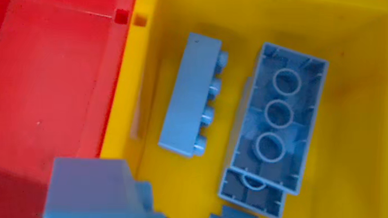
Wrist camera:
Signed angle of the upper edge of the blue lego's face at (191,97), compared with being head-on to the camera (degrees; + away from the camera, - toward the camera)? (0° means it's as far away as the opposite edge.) 11
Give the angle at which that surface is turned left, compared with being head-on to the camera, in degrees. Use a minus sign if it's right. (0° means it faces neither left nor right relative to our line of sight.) -1
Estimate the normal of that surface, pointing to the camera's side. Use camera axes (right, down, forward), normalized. x=0.02, y=-0.16, z=-0.99
